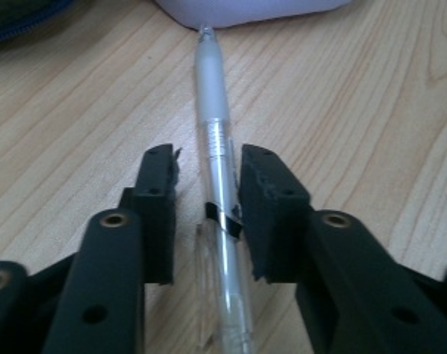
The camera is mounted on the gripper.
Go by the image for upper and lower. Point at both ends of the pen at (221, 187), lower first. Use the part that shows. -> (238, 353) and (203, 27)
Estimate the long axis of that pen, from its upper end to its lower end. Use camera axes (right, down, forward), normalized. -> x=0.10, y=0.90, z=-0.42
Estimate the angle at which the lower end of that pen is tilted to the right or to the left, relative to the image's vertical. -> right by 6°
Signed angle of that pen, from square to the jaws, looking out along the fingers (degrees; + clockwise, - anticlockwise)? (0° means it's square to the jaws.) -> -4
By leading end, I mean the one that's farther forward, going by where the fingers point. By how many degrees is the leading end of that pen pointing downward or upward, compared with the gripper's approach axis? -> up by 47°
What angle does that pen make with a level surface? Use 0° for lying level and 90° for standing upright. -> 1°
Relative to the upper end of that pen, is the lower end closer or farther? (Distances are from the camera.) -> closer
